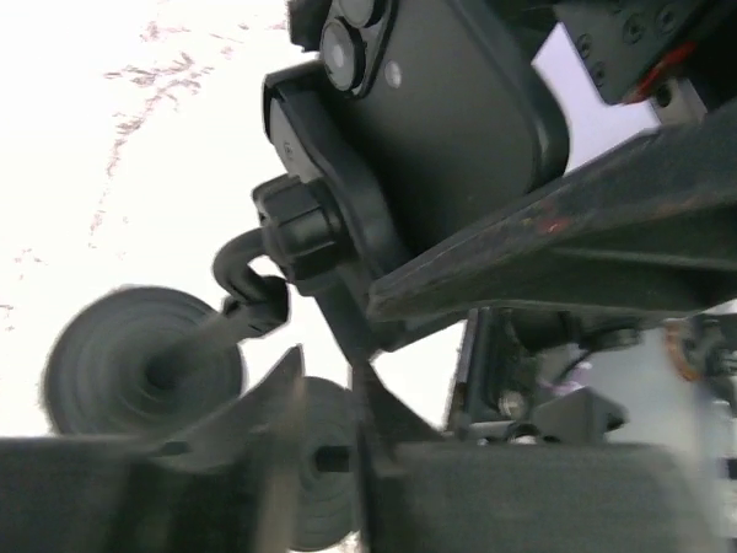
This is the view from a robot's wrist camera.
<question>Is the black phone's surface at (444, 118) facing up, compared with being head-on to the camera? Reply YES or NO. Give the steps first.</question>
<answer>Normal (right, down, forward): x=-0.83, y=0.36, z=-0.43
Result: NO</answer>
